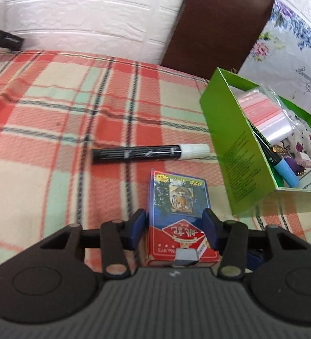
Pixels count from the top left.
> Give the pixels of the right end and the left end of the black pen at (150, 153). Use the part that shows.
(209, 151) and (92, 156)
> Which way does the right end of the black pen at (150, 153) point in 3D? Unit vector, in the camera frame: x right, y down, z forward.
[0.94, -0.07, 0.34]
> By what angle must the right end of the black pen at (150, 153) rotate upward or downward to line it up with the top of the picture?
Turn it 2 deg downward
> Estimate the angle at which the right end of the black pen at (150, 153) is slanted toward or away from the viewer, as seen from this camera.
21 deg away from the viewer
